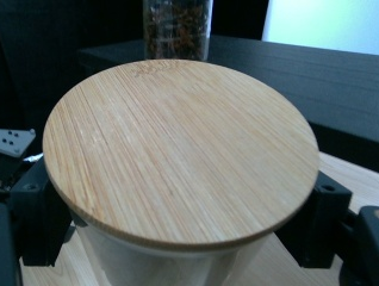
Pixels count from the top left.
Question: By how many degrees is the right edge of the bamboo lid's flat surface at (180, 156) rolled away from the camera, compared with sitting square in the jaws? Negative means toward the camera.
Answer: -1

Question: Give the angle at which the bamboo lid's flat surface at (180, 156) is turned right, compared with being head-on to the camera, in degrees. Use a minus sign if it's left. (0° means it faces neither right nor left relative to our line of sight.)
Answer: 8

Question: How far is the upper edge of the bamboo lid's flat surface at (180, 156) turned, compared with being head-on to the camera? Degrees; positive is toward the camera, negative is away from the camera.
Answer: -44

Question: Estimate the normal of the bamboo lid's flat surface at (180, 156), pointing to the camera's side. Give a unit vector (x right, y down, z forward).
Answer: x=0.12, y=-0.73, z=-0.67

